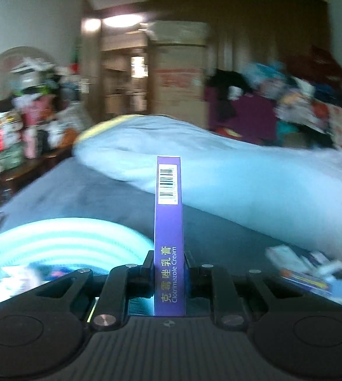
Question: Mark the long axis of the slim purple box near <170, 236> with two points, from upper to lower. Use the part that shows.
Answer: <170, 156> and <169, 316>

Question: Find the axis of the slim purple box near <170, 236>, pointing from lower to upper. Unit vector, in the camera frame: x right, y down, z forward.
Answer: (0.00, -0.84, 0.54)

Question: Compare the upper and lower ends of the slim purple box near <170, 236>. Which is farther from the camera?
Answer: The upper end.

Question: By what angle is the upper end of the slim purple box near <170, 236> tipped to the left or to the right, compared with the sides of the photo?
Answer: 0°.

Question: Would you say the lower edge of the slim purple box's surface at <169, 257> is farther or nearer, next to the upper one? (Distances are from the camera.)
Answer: Nearer.

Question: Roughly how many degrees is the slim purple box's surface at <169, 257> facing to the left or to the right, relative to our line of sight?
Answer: To the right by 1°.

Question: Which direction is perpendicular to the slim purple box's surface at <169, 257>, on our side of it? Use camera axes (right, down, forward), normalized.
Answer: (0.02, -0.55, -0.83)

